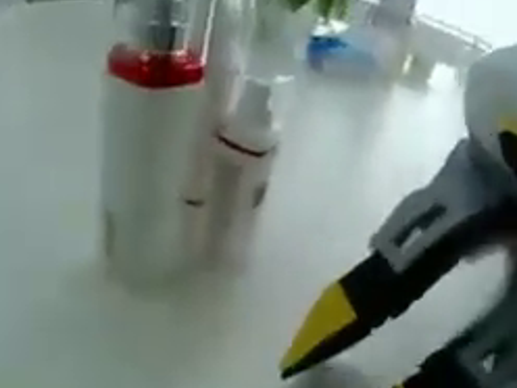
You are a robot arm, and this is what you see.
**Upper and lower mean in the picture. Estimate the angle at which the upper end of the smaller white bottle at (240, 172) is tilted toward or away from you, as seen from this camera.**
toward me by 27°

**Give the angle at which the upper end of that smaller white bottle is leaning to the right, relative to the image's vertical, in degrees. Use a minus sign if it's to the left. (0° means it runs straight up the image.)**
12

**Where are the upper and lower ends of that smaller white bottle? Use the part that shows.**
(259, 80) and (219, 265)

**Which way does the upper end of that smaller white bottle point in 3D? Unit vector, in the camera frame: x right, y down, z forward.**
[0.22, -0.86, -0.46]

